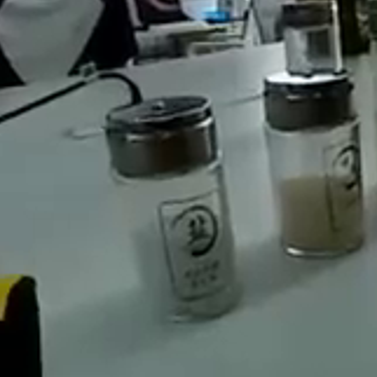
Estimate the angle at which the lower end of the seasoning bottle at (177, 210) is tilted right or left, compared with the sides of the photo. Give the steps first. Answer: Ends: lower (199, 320); upper (161, 98)
Result: 10° right.
